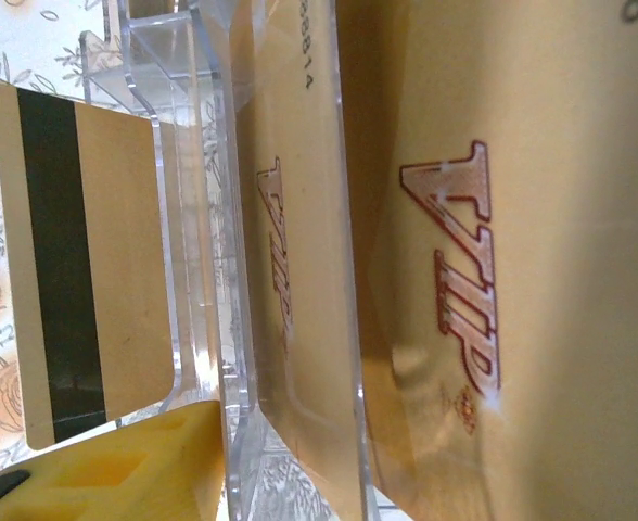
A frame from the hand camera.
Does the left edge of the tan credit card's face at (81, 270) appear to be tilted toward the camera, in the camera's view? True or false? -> true
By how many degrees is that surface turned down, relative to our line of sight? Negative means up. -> -3
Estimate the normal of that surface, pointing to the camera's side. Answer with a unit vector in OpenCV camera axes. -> x=0.80, y=-0.07, z=-0.60
